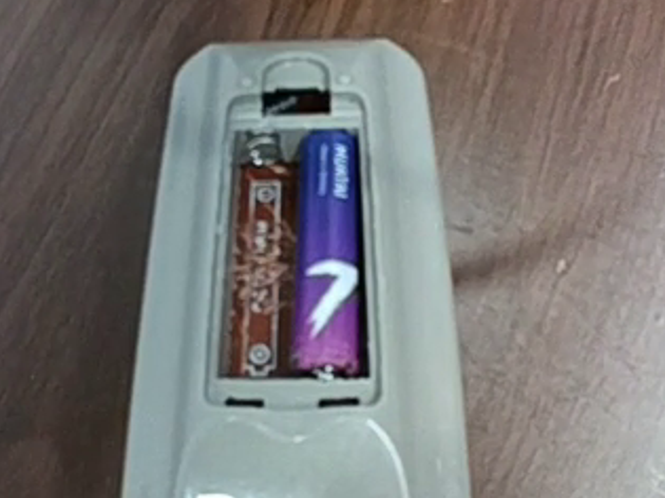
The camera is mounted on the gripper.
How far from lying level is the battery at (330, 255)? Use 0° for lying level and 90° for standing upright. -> 17°
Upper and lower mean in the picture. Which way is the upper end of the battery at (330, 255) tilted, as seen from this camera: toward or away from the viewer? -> away
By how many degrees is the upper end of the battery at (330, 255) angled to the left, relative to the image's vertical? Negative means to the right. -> -1
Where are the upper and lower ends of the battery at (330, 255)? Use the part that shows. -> (331, 131) and (328, 378)
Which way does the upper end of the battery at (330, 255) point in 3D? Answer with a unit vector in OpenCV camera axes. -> x=0.01, y=-0.87, z=0.49
